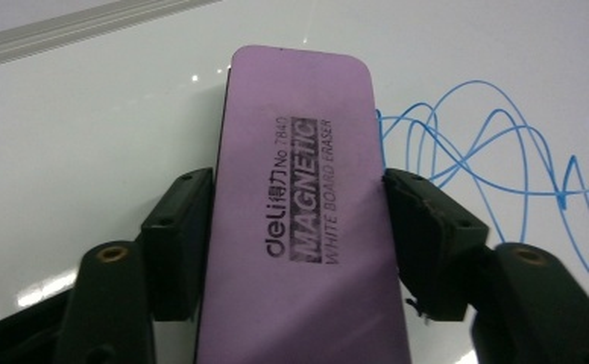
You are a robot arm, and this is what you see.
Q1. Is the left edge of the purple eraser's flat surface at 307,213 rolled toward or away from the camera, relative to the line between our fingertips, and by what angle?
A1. 5 degrees toward.

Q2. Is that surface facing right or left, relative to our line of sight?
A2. Right.

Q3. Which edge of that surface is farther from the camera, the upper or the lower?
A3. Upper.

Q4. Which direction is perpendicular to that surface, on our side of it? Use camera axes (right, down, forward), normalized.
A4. [0.17, -0.44, -0.88]

